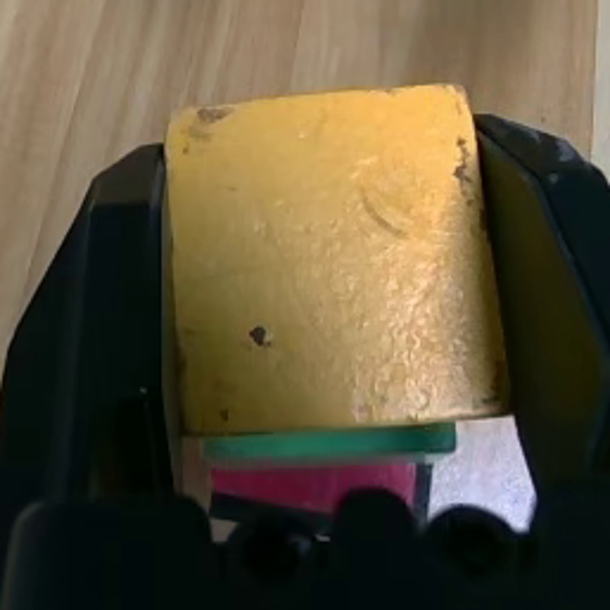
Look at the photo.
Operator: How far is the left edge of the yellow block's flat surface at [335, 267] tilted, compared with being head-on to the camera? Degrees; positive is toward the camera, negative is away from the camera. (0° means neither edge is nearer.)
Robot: 3
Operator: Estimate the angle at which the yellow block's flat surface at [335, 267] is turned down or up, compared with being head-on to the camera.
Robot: up by 10°
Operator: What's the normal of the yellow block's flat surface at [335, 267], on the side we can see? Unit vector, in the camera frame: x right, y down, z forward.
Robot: x=0.01, y=-0.13, z=-0.99
